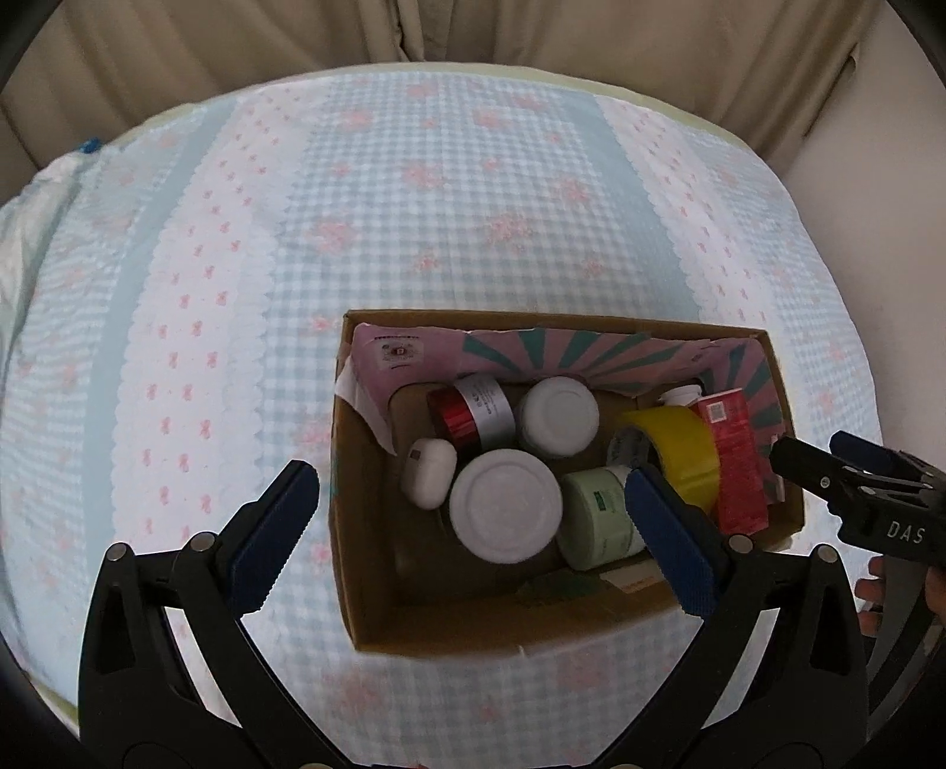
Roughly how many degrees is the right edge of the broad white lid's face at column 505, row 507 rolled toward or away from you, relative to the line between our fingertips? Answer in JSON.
{"direction": "away", "degrees": 10}
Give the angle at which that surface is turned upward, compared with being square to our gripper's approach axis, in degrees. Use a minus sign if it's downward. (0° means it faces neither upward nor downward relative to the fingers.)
36
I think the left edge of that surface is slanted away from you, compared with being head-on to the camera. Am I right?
no
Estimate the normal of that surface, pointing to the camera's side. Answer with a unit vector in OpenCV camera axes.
(0.18, -0.30, -0.94)
